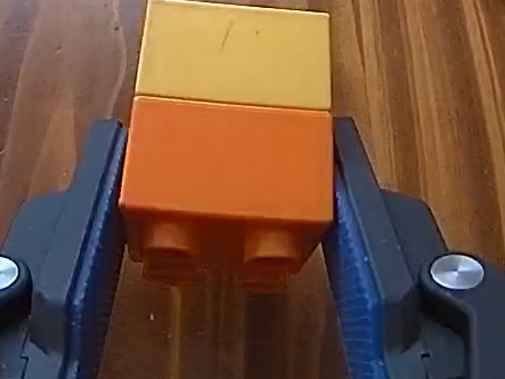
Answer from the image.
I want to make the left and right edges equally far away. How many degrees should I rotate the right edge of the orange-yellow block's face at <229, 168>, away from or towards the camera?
Turn it towards the camera by 3 deg
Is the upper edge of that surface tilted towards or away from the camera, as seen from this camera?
Away
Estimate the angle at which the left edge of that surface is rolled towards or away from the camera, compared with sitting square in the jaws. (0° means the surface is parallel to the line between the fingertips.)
Towards by 1 deg
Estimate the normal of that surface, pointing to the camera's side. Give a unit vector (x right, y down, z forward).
(0.08, -0.37, -0.93)
